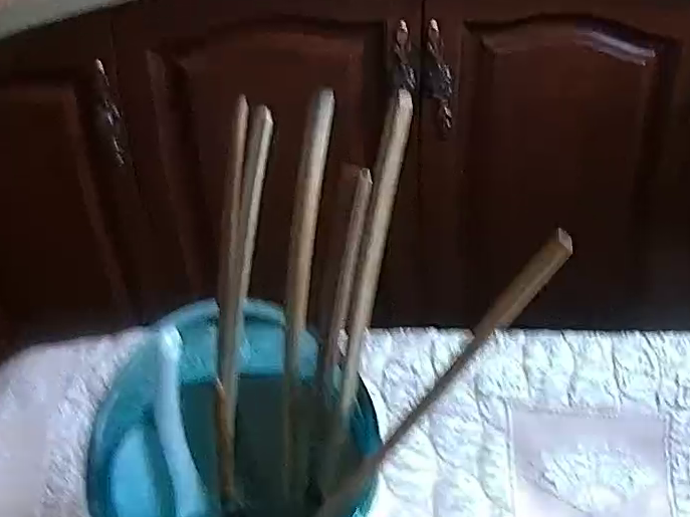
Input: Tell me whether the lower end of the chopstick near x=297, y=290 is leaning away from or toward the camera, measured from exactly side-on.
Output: away
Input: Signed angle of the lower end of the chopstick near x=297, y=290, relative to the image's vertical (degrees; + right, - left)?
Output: -5
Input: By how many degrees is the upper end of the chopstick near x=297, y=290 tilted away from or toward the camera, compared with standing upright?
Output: 24° away
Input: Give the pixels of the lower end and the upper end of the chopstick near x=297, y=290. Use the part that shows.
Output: x=286, y=495 and x=324, y=88
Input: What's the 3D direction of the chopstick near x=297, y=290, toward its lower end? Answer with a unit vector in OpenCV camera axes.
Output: x=-0.11, y=0.99, z=0.13
